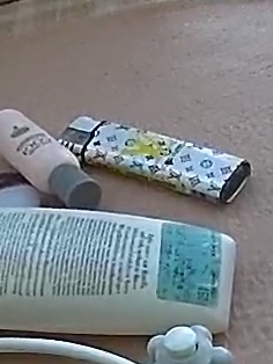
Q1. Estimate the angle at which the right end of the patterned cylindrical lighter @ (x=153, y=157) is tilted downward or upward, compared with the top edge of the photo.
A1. down by 16°

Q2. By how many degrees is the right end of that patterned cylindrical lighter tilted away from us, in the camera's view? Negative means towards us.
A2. -34

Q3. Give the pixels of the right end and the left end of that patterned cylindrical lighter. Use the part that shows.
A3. (x=245, y=185) and (x=59, y=133)

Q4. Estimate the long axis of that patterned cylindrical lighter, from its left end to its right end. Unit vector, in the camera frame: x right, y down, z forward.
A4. [0.80, 0.24, -0.55]

